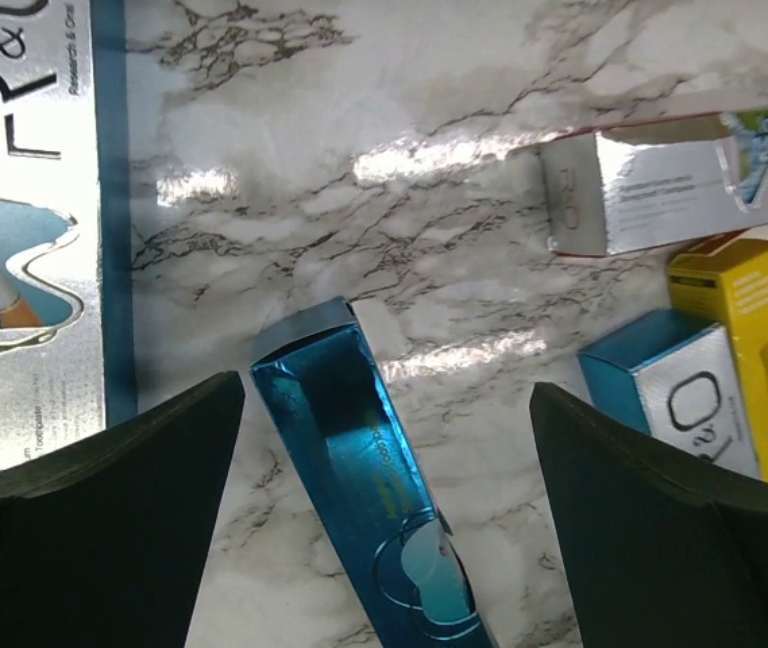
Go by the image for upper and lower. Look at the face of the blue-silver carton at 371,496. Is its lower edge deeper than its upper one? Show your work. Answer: Normal (right, down, forward): [0.21, 0.20, -0.96]
Result: Yes
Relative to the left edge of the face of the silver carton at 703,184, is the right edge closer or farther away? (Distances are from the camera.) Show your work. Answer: Normal (right, down, forward): [0.20, 0.20, -0.96]
Result: Farther away
